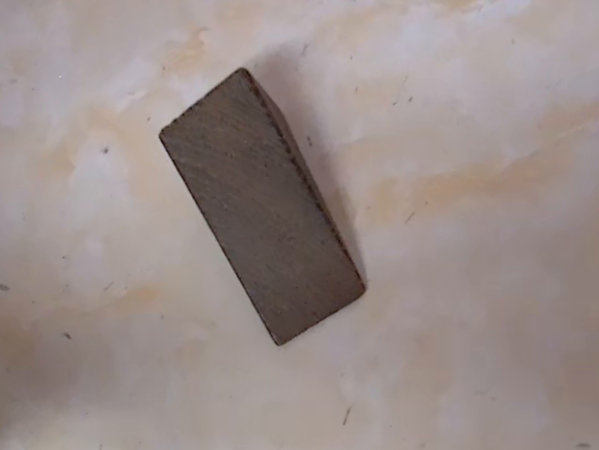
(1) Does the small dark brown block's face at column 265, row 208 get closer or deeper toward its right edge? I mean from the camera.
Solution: Closer.
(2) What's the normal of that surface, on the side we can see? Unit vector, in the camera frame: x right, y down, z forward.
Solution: (-0.18, 0.05, -0.98)
